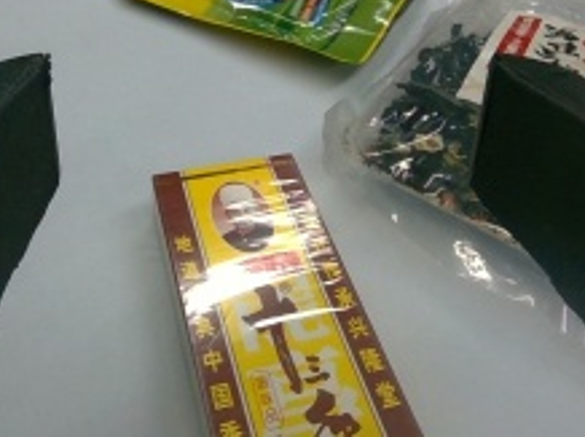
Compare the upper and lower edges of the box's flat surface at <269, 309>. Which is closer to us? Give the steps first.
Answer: Normal (right, down, forward): (0.13, -0.61, -0.78)
Result: the lower edge
